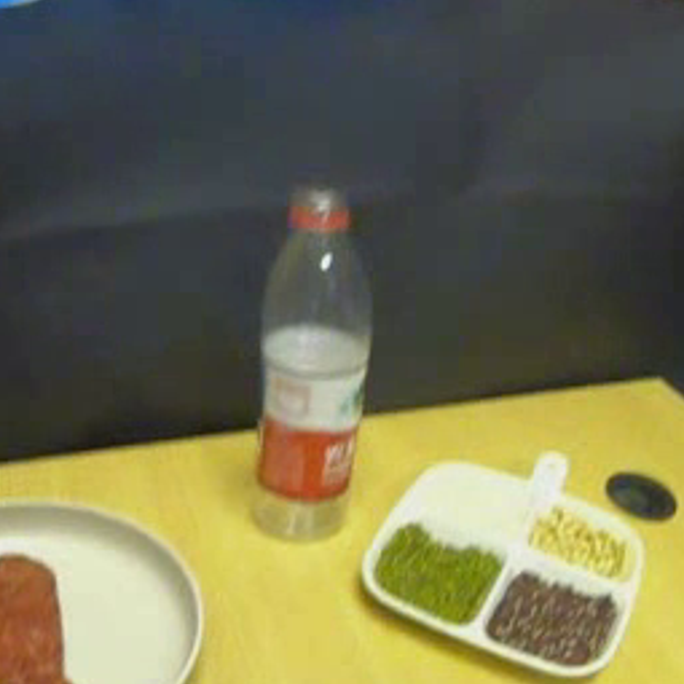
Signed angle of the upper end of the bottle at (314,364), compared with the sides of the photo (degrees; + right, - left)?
3
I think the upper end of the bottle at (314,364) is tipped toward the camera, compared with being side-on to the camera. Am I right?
Yes.
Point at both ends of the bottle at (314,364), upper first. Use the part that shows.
(317,188) and (297,539)
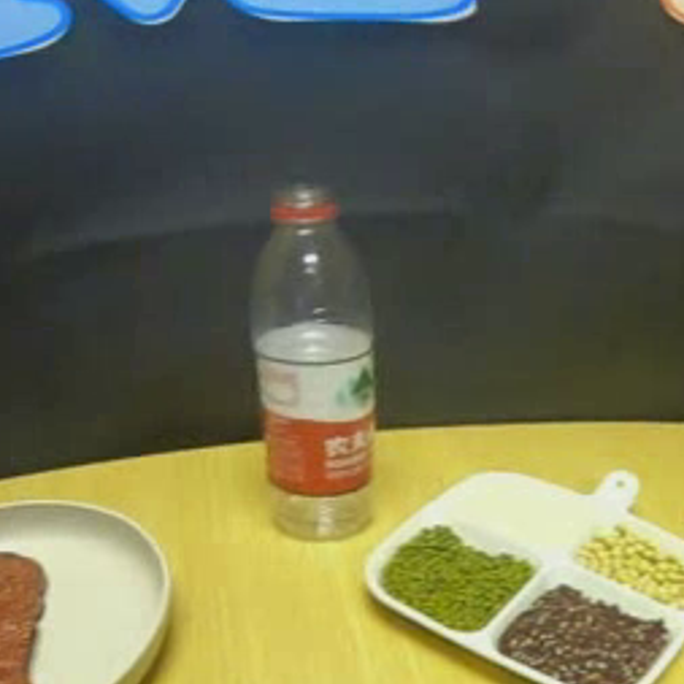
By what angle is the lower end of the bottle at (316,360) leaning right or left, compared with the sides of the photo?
4° right.
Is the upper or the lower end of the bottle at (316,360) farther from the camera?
Lower.
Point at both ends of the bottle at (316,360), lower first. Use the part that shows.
(324,536) and (301,187)
